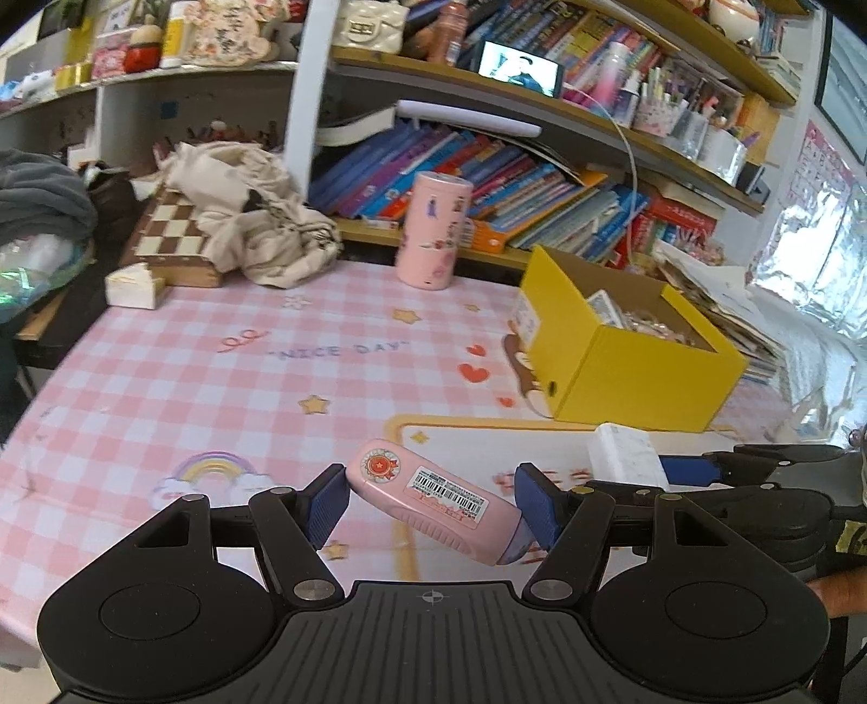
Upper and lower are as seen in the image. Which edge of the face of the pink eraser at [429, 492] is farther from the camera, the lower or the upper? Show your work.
Normal (right, down, forward): [0.10, -0.65, -0.75]
Result: Upper.
